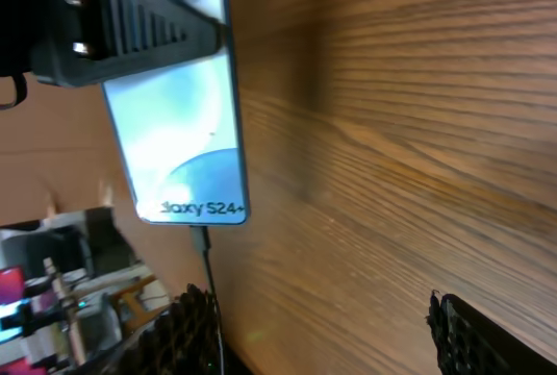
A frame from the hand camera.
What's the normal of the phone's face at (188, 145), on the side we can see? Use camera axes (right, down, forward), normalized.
(-0.12, 0.48, -0.87)

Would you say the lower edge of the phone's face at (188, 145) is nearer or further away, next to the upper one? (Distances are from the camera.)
Further away

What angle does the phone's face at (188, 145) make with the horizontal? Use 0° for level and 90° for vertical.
45 degrees

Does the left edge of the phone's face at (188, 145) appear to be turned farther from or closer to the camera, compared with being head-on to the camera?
Farther from the camera

